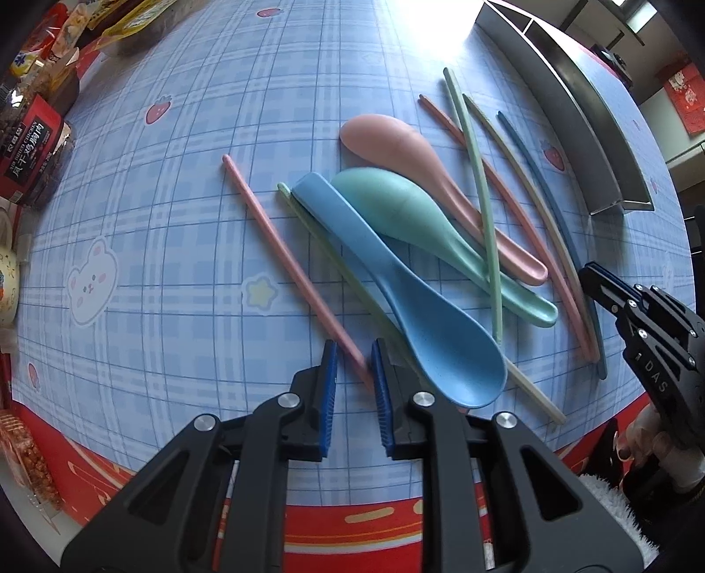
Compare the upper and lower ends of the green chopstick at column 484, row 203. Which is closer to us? Lower
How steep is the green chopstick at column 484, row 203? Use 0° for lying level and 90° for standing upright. 2 degrees
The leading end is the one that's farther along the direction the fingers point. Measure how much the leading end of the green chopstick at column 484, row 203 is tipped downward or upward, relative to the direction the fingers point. 66 degrees up
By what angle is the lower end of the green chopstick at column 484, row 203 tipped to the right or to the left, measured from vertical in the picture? 11 degrees right
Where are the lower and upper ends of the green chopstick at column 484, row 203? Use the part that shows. column 497, row 344 and column 445, row 67
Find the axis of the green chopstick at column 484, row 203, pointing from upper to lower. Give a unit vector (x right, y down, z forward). x=0.01, y=0.99, z=-0.14
